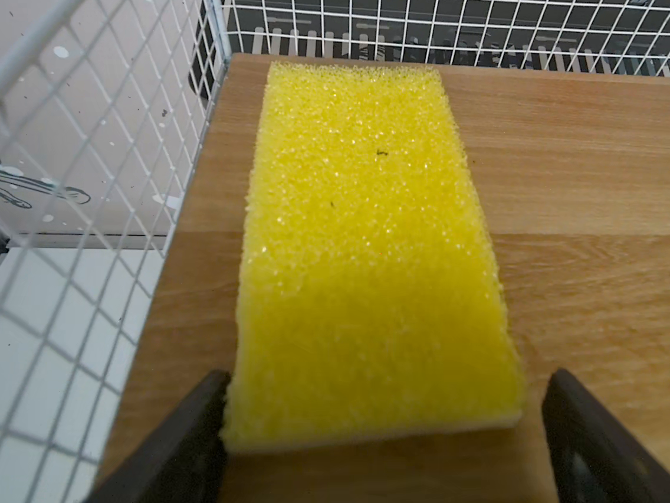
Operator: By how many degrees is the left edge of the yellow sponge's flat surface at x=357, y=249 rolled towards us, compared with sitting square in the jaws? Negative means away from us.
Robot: 6
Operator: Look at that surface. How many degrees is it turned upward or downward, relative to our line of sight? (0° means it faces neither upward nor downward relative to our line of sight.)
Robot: 30° up
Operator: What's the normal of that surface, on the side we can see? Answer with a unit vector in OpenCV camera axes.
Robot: (0.01, -0.49, -0.87)
